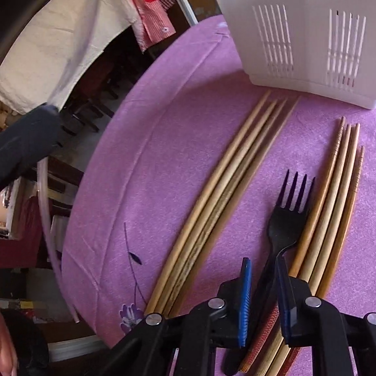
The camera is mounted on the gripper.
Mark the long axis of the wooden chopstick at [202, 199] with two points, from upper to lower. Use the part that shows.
[270, 91] and [148, 315]
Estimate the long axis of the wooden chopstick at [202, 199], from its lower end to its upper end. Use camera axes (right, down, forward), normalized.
x=0.49, y=-0.87, z=0.07
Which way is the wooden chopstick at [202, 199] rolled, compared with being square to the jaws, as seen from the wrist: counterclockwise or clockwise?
Clockwise.
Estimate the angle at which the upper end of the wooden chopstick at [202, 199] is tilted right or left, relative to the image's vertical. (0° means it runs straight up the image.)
29 deg right.
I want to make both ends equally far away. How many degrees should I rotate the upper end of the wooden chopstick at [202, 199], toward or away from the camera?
Turn it 5 deg toward the camera.
